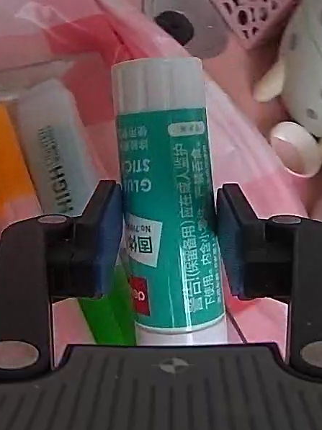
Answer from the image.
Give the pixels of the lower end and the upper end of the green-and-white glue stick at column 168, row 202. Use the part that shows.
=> column 181, row 345 and column 155, row 57
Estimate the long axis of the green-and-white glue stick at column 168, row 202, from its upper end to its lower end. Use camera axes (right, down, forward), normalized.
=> x=0.09, y=0.98, z=0.17
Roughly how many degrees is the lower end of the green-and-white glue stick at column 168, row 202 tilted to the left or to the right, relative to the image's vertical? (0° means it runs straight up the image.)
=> 5 degrees right
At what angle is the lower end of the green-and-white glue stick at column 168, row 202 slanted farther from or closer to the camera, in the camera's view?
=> 9 degrees farther
